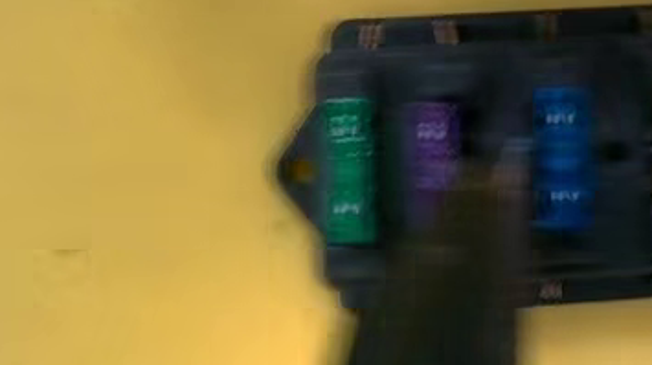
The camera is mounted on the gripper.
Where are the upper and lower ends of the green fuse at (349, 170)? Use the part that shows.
(346, 97) and (352, 244)
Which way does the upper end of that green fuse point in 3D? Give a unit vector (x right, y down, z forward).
x=-0.05, y=-1.00, z=-0.04
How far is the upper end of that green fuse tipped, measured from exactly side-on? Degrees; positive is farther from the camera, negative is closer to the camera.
-1
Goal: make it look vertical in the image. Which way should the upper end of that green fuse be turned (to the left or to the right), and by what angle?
Turn it right by 2°.
